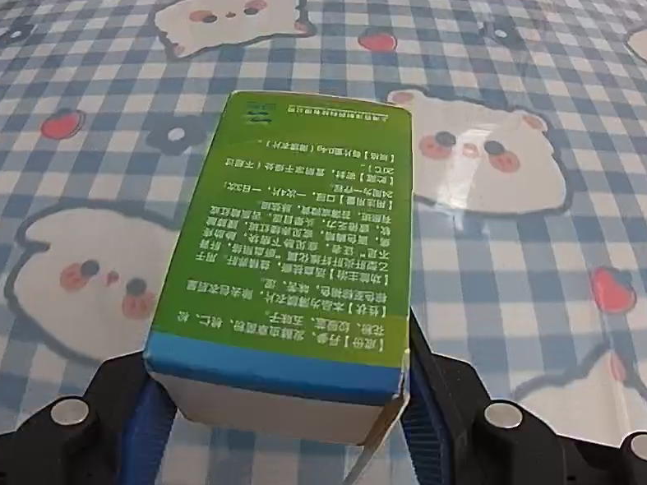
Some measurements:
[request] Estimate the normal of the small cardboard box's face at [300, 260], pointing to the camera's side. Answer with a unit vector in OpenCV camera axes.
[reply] [0.04, -0.53, -0.84]
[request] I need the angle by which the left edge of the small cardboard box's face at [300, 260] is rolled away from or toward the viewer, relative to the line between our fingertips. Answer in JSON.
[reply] {"direction": "away", "degrees": 1}
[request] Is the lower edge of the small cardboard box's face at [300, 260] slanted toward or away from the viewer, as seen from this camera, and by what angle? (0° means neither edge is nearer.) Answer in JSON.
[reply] {"direction": "toward", "degrees": 30}
